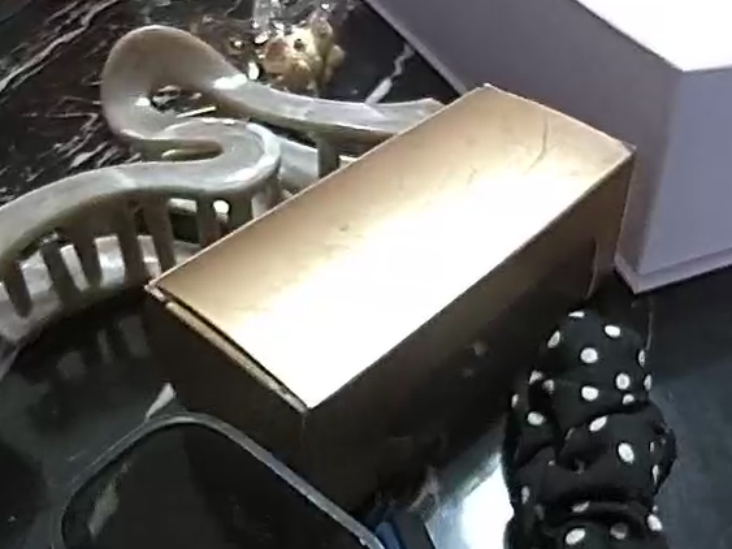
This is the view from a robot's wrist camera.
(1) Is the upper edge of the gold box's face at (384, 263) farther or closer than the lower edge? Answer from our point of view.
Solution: farther
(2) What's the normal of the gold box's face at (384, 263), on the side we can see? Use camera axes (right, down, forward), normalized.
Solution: x=-0.03, y=-0.75, z=-0.66
